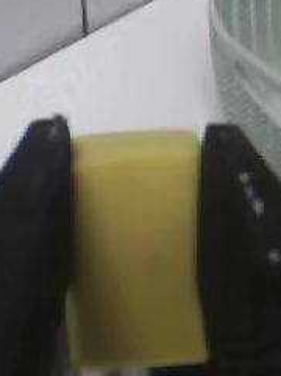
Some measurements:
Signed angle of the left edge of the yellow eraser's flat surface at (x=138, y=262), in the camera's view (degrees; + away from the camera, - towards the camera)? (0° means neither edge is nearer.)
-7

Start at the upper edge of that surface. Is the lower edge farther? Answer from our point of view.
yes

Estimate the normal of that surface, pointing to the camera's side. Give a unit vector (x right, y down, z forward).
[0.12, 0.27, -0.96]

